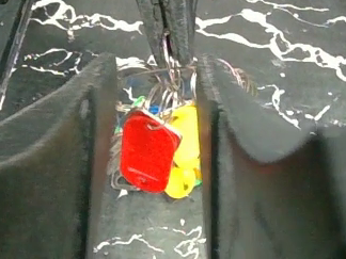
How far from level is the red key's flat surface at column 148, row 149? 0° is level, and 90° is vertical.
63°
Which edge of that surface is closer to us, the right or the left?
the right edge
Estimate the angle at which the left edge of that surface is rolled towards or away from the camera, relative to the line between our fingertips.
away from the camera by 11°
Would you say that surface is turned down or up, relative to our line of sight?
down
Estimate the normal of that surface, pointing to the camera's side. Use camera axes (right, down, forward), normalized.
(-0.18, 0.65, -0.74)
